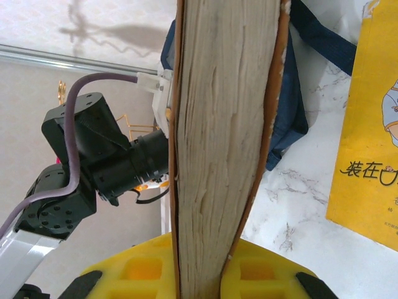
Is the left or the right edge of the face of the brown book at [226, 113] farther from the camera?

right

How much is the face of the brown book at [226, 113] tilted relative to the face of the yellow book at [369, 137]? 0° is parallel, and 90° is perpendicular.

72°

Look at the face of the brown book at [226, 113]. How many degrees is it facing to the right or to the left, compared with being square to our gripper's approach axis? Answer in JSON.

{"direction": "right", "degrees": 7}

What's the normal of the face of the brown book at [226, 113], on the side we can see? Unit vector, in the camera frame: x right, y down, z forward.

(0.10, 0.20, -0.97)

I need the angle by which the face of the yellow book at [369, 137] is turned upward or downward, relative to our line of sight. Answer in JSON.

{"direction": "up", "degrees": 4}

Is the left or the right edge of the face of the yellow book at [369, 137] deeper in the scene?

left

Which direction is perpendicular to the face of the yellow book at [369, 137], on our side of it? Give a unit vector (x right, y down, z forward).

(-0.90, -0.03, -0.42)

